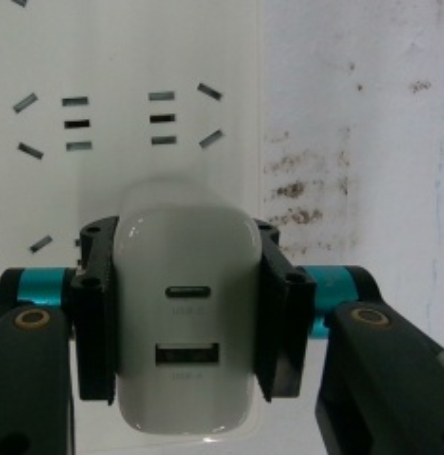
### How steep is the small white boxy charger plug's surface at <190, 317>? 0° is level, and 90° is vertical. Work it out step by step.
Normal (right, down, forward): x=0.23, y=0.22, z=-0.95
Up: x=0.27, y=0.20, z=-0.94
Result: 3 degrees

